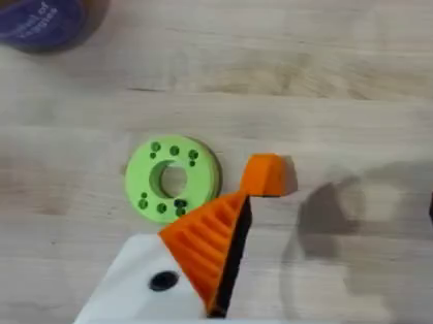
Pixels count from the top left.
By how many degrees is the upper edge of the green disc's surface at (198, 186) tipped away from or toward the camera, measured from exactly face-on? Away from the camera by 3°.
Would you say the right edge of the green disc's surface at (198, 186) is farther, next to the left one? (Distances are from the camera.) No.
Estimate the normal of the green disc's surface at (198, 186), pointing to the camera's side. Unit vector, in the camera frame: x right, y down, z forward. (-0.35, -0.10, -0.93)
